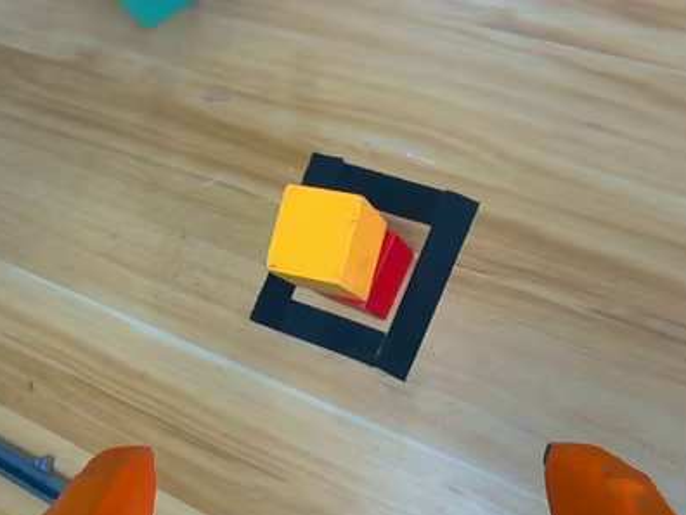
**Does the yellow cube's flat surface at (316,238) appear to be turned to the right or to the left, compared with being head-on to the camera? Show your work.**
Normal (right, down, forward): (-0.39, -0.22, -0.90)
Result: to the left

